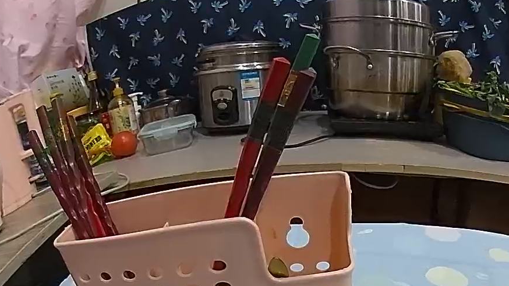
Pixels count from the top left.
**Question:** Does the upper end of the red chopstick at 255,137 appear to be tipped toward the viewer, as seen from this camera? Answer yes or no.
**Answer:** yes

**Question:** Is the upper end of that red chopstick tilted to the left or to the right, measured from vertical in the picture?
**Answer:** right

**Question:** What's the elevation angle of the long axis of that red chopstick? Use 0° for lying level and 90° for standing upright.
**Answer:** 66 degrees

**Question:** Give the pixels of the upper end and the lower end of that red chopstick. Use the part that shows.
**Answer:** 284,57 and 230,218

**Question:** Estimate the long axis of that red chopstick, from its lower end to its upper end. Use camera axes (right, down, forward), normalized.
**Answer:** (0.28, -0.91, -0.30)

